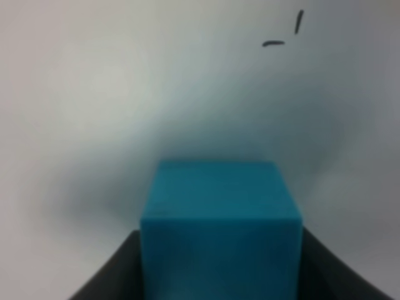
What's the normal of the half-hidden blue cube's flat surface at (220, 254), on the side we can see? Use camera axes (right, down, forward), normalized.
[0.06, 0.23, -0.97]
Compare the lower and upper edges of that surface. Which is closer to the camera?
Upper.
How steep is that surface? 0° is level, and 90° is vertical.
4°.
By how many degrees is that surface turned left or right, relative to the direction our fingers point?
2° right.
